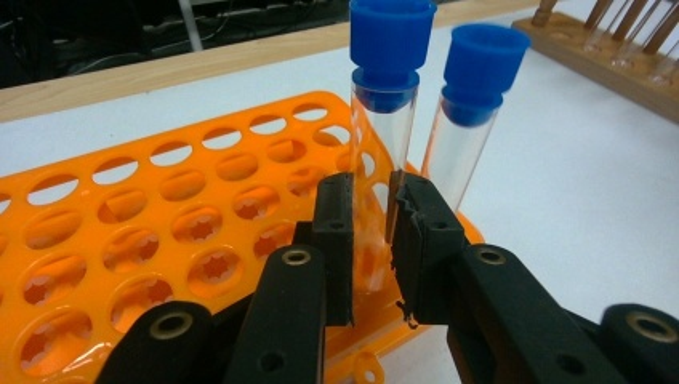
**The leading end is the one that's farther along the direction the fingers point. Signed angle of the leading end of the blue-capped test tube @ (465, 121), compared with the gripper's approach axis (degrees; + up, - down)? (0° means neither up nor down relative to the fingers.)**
-57

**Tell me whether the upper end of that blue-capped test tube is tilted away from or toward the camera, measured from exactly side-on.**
toward

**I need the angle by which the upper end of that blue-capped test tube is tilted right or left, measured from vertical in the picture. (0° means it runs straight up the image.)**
19 deg right

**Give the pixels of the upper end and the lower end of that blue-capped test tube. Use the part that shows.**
(498, 26) and (437, 205)

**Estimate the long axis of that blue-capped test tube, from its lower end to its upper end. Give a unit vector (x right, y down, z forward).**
[-0.01, -0.64, -0.77]

